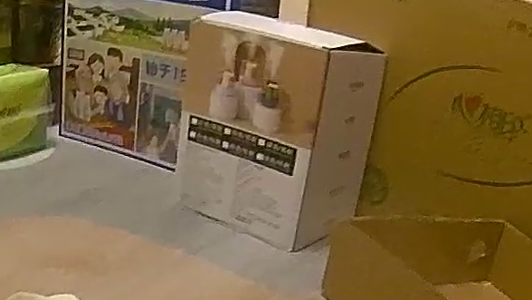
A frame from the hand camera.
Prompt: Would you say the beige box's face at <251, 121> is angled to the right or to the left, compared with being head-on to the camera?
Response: to the left

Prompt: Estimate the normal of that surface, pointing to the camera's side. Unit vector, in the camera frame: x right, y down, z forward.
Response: x=-0.49, y=0.13, z=-0.86

